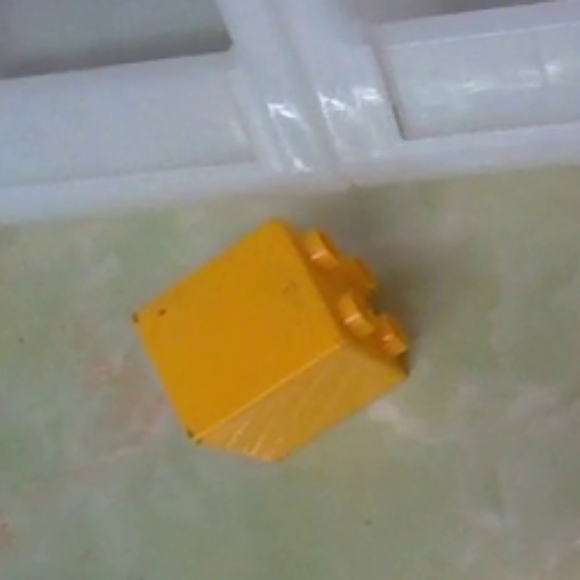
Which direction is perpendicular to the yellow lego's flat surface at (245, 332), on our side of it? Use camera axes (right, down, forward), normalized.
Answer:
(-0.49, -0.28, -0.82)
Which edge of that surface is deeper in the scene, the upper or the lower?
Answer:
Upper
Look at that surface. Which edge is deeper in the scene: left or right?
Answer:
Left
